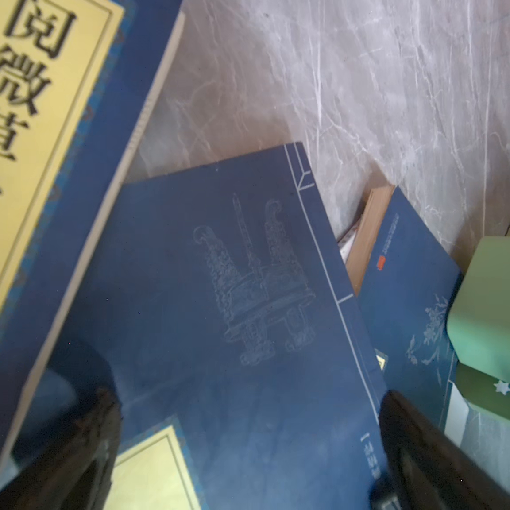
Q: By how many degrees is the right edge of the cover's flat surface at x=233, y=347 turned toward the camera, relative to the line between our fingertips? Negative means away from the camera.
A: -24
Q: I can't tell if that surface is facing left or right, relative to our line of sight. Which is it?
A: right
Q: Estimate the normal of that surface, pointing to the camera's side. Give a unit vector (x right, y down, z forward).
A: (0.43, 0.00, -0.90)
